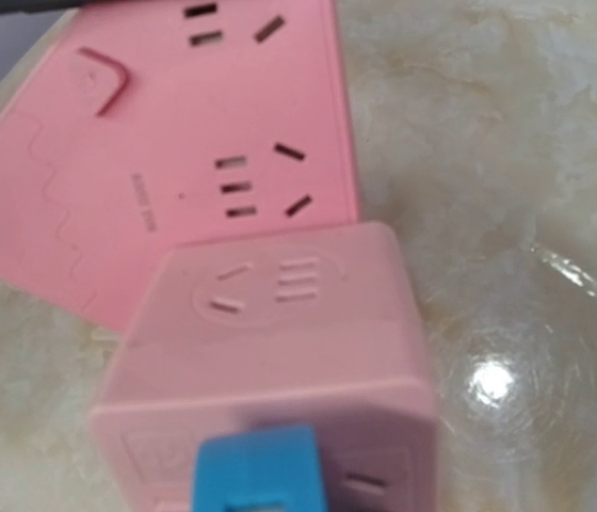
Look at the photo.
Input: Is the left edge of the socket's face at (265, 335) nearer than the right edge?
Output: Nope
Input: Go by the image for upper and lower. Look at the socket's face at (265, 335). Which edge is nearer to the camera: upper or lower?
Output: Lower
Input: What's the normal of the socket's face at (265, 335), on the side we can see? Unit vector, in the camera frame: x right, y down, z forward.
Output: (-0.15, -0.88, -0.46)
